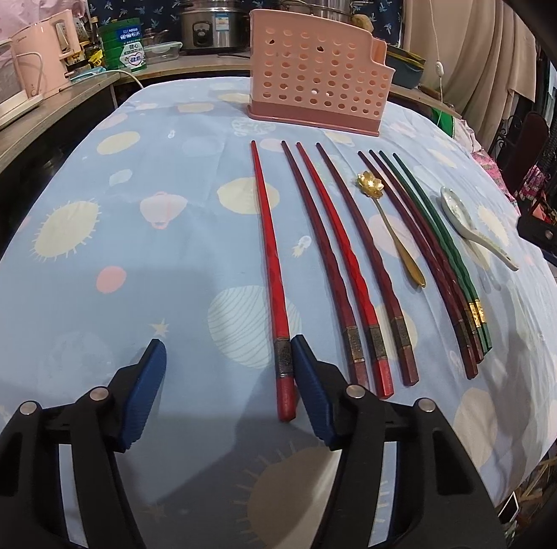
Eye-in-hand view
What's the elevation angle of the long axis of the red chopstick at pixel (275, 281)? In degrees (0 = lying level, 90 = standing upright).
0°
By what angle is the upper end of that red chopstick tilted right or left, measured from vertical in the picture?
Left by 7°
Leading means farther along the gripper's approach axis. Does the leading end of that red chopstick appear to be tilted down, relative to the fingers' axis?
No
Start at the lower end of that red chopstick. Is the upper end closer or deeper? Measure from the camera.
Deeper
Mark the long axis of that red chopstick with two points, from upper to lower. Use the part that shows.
(252, 140) and (287, 422)
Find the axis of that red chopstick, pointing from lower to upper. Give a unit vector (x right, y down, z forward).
(-0.11, -0.82, 0.56)
